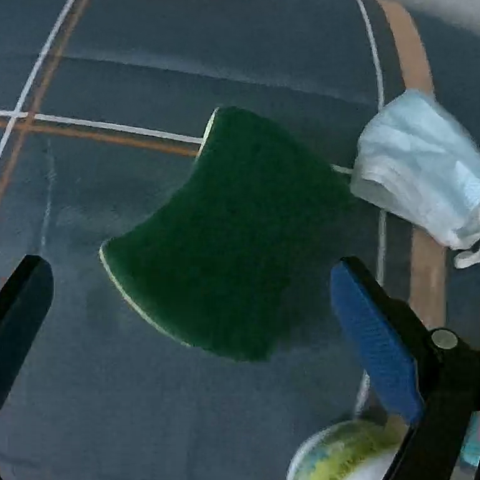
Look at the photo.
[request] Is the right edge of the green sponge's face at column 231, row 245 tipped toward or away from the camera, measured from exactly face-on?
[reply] away from the camera
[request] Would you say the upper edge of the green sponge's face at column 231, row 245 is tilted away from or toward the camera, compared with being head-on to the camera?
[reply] away from the camera
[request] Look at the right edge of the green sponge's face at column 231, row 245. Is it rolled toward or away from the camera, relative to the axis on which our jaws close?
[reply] away from the camera
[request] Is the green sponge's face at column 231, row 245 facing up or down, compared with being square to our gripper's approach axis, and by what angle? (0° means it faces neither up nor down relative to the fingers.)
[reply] up by 36 degrees
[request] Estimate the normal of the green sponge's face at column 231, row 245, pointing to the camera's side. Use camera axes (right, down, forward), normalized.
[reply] x=0.29, y=-0.15, z=-0.94
